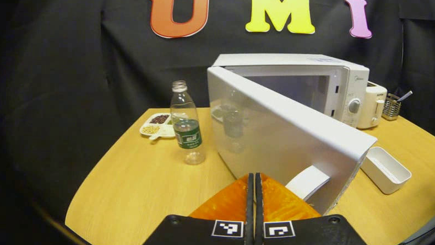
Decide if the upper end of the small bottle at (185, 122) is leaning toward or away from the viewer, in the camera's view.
Toward
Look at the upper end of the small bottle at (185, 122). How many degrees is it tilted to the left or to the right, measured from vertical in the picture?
12° left
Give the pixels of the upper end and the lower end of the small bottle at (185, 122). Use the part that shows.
(178, 80) and (196, 164)
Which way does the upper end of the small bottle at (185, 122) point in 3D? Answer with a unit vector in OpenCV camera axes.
(-0.12, -0.93, -0.33)
